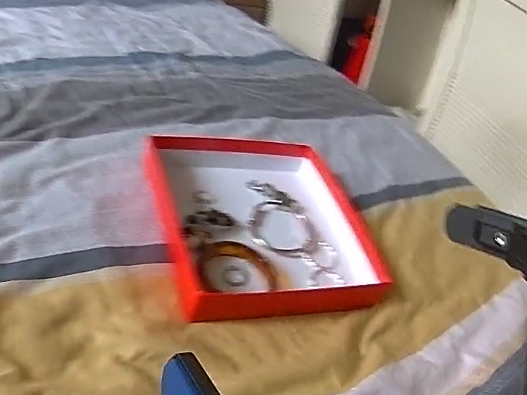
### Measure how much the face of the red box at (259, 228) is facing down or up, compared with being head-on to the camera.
49 degrees up

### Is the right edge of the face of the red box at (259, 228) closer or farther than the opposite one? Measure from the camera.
farther

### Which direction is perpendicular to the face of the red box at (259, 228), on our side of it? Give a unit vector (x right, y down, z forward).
[0.34, -0.75, -0.57]

